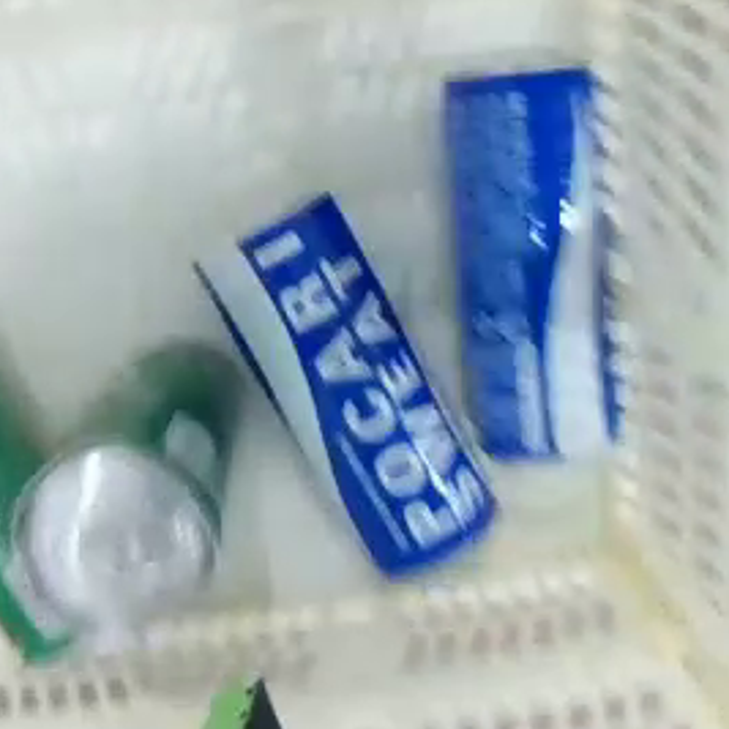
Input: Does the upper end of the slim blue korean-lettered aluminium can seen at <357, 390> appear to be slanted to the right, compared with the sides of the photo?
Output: no
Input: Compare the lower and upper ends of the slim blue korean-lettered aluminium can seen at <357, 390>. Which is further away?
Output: lower
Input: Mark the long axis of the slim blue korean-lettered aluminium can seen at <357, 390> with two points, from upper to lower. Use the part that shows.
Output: <272, 222> and <445, 556>
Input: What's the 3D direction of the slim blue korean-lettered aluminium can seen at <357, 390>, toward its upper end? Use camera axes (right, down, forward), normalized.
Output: x=-0.45, y=-0.88, z=-0.16
